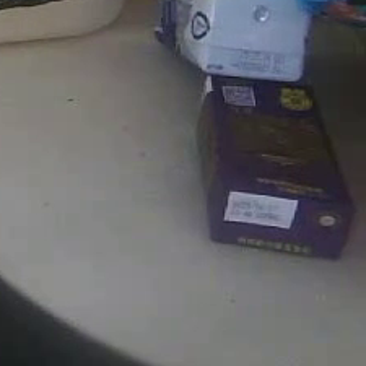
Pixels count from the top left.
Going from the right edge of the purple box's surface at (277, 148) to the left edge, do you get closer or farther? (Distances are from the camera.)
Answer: Closer.
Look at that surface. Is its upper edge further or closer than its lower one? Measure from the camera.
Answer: Further.
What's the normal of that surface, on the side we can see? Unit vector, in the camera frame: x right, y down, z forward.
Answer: x=0.18, y=-0.74, z=-0.65
